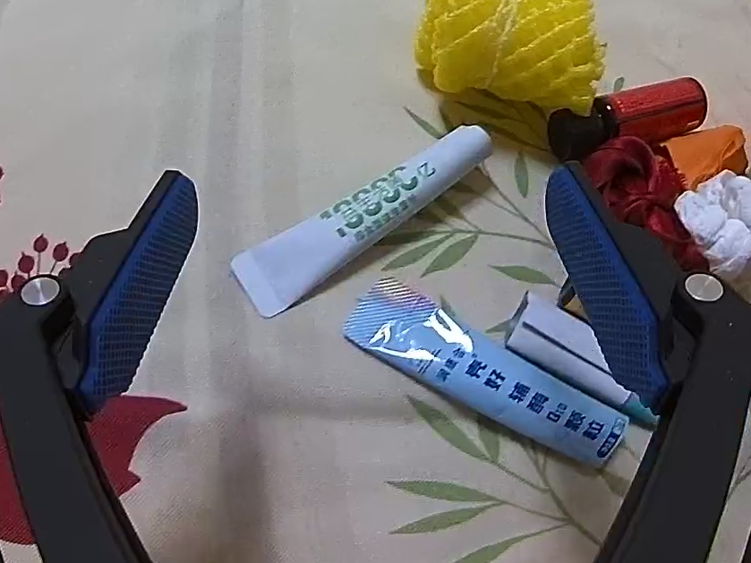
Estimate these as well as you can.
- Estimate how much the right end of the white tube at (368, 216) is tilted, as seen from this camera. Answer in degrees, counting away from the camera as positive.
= 8
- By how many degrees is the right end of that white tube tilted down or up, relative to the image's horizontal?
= up by 34°
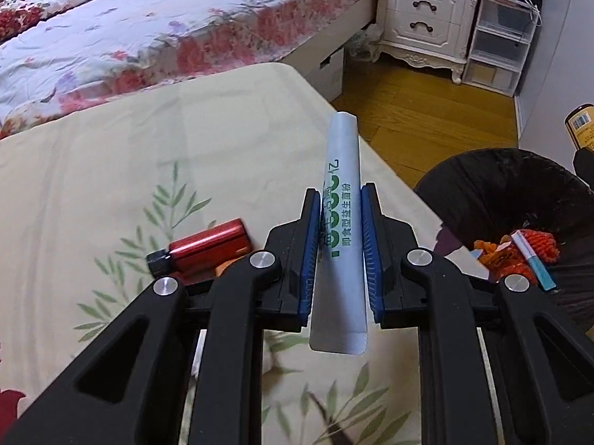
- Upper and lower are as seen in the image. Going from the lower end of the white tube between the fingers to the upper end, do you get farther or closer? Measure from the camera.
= farther
